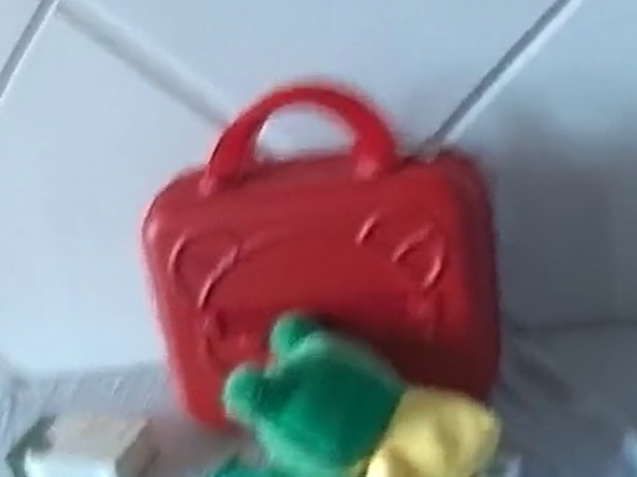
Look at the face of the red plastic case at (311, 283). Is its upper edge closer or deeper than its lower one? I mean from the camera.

Closer

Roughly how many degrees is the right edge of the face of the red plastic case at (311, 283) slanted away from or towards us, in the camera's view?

13 degrees towards

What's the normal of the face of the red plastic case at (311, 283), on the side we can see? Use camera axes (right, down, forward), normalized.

x=-0.20, y=0.28, z=-0.94

